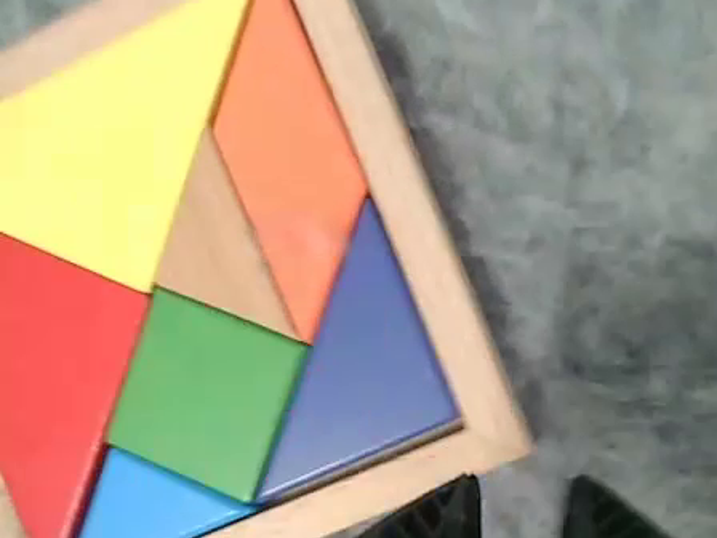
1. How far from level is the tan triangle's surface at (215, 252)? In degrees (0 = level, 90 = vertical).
2 degrees.
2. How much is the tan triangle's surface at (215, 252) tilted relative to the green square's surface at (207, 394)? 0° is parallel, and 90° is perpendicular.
0 degrees.
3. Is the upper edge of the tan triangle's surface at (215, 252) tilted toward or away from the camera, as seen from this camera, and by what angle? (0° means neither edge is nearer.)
6 degrees away.
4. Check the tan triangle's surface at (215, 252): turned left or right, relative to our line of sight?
Left.
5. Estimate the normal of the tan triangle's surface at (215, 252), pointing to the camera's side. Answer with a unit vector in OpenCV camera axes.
(-0.32, -0.08, -0.94)
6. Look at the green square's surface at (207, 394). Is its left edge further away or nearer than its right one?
Further away.
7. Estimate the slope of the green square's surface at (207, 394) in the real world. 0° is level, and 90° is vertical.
2 degrees.
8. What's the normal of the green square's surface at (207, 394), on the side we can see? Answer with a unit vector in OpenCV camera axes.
(-0.33, -0.08, -0.94)
